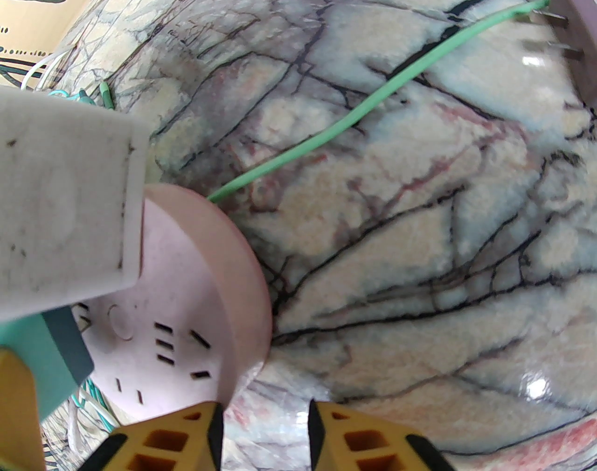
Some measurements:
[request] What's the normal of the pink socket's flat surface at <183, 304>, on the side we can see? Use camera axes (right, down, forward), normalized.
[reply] x=-0.27, y=0.11, z=-0.96
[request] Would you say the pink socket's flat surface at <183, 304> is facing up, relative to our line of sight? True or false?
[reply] False
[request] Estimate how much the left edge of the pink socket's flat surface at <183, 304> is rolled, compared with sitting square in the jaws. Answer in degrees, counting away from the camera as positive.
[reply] 21
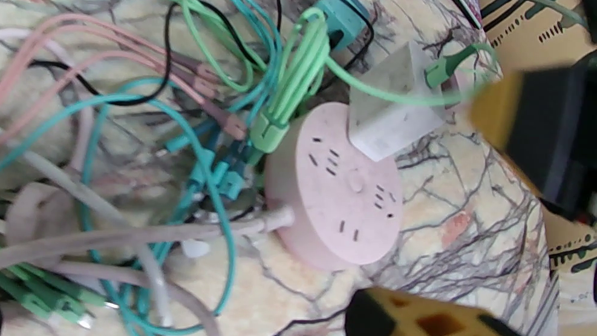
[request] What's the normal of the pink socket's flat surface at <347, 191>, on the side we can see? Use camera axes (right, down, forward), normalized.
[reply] x=0.66, y=-0.28, z=-0.70
